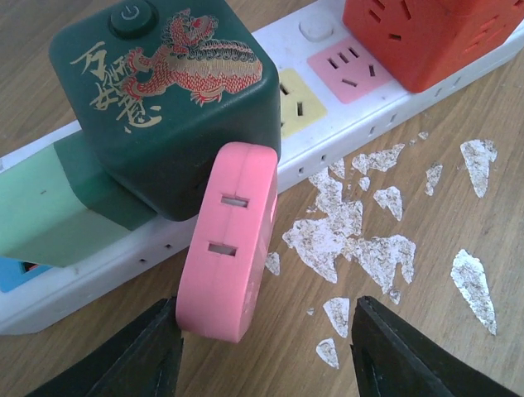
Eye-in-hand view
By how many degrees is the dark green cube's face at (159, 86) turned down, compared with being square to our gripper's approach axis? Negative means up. -43
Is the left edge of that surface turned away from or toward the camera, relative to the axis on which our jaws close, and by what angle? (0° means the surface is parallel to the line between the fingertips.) Away from the camera by 2 degrees.
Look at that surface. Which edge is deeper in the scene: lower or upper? The upper edge.
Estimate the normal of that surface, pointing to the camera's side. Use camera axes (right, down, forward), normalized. [-0.06, -0.31, -0.95]
